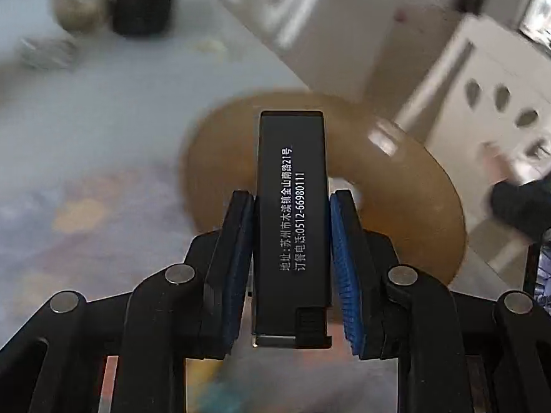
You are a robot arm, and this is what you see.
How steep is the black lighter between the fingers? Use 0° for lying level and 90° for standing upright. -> 17°
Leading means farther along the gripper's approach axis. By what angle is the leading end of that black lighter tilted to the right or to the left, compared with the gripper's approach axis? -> 1° to the right
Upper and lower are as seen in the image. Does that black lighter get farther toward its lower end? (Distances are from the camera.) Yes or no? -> no
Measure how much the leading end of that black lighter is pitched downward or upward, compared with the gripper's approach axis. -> 37° upward
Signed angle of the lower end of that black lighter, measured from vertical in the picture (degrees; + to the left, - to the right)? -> 0
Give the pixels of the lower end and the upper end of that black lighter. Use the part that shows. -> (x=290, y=349) and (x=292, y=110)
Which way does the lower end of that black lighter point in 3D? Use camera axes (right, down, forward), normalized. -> [-0.02, 0.92, -0.39]
